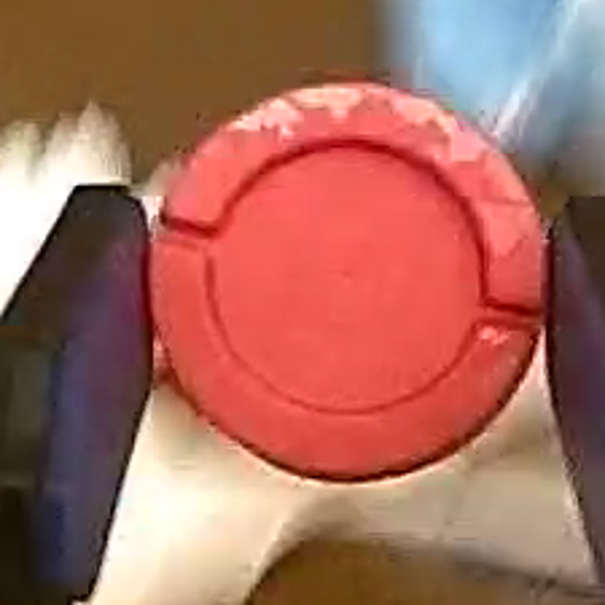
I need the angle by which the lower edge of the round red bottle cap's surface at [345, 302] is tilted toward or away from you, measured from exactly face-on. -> 0°
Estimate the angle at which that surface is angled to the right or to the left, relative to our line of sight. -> left by 5°
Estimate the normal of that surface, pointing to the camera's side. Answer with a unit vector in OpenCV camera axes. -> (-0.10, 0.01, -0.99)
